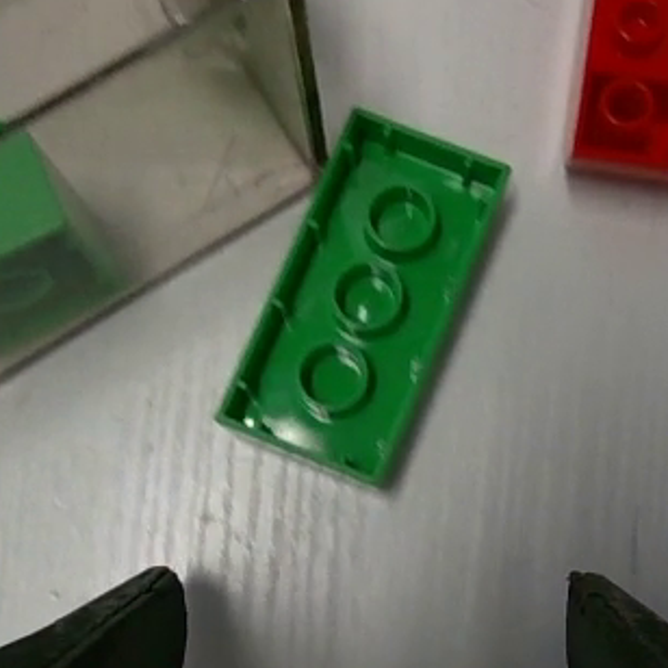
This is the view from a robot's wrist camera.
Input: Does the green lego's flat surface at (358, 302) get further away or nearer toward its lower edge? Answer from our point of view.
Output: Nearer.
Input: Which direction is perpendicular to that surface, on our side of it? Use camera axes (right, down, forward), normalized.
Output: (-0.05, -0.26, -0.96)
